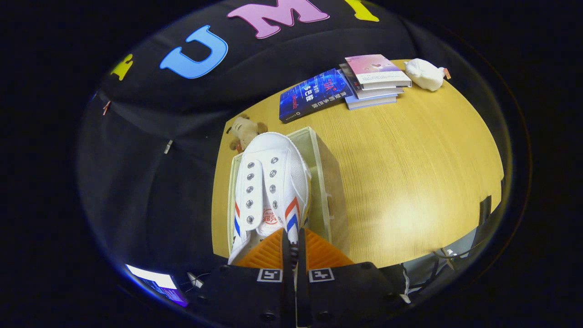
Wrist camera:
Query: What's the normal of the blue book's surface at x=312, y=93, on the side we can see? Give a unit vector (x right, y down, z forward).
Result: [-0.61, -0.31, -0.73]
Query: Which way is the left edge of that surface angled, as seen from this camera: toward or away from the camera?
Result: Away from the camera
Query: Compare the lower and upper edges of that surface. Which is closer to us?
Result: The lower edge
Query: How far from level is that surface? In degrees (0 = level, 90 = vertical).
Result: 6 deg
